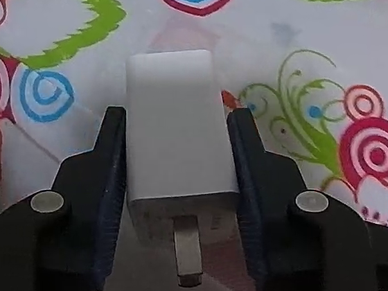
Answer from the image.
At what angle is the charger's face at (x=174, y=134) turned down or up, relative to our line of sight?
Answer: up by 35°
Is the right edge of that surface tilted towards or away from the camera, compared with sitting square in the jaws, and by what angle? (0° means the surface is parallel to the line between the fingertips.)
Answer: towards by 4°
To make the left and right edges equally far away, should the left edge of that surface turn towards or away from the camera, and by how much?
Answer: turn it towards the camera by 5°
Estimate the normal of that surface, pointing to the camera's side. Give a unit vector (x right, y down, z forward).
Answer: (-0.04, -0.56, -0.83)
